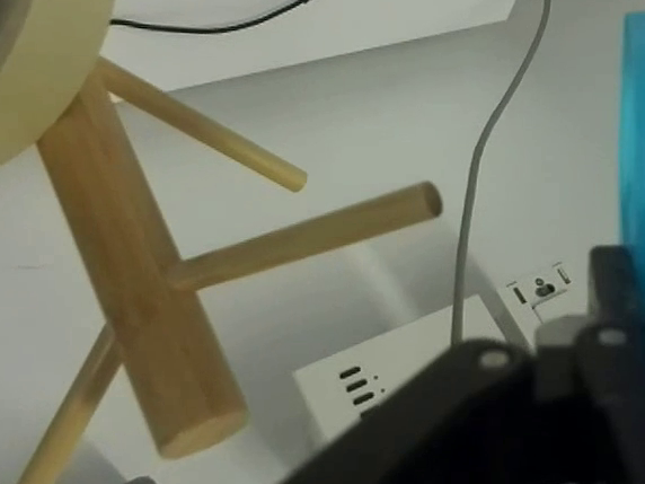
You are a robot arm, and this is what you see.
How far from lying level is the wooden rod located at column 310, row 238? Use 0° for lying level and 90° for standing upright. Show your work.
Ends: right column 440, row 197; left column 169, row 282
Axis, left to right (right, down, forward): [0.67, -0.21, -0.71]
Up: [0.45, 0.80, -0.39]
Result: 24°

